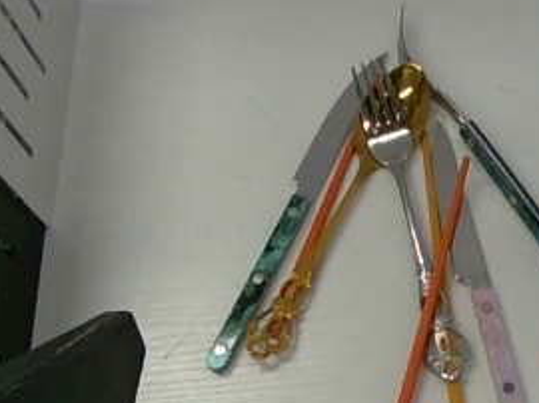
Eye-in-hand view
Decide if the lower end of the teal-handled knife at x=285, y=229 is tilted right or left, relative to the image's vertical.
Left.

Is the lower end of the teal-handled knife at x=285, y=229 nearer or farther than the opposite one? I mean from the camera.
Nearer.

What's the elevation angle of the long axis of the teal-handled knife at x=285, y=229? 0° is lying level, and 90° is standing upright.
2 degrees.

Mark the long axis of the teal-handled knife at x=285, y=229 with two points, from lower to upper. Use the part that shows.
x=214, y=371 and x=355, y=89

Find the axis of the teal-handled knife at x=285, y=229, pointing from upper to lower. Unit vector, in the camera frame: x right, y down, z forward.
x=-0.42, y=0.82, z=-0.39

